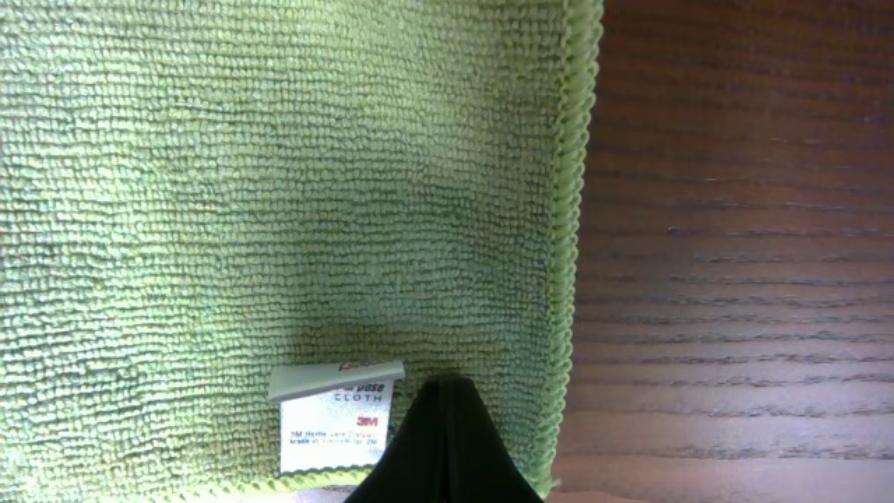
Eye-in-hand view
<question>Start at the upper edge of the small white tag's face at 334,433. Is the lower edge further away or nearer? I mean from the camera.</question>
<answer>Further away.</answer>
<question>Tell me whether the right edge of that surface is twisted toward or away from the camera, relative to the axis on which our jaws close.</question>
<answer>Away.</answer>
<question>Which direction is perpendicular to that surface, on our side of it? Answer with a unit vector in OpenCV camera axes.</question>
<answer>[0.15, 0.31, -0.94]</answer>
